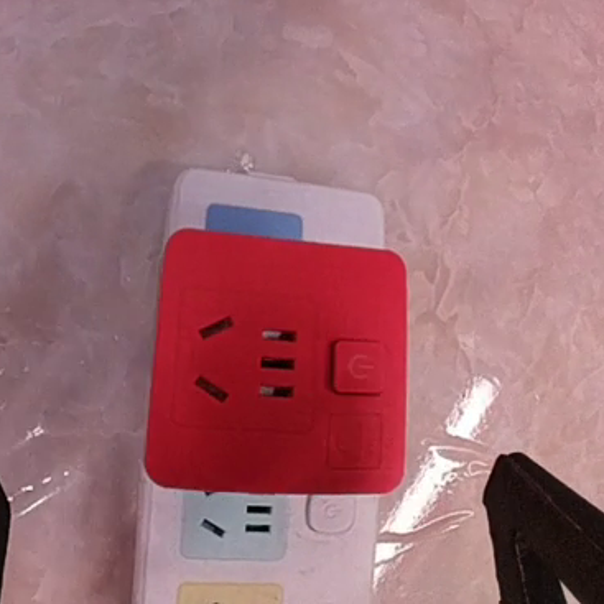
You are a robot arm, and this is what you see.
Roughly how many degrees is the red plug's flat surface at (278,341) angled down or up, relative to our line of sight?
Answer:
7 degrees up
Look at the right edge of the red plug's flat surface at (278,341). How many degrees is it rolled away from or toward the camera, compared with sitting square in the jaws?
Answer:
9 degrees away
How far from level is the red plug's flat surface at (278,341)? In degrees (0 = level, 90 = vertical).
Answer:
2 degrees
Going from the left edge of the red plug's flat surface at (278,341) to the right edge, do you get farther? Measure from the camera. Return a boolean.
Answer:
True
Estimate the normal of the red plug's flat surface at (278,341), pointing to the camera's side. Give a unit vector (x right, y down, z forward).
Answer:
[0.24, -0.18, -0.95]
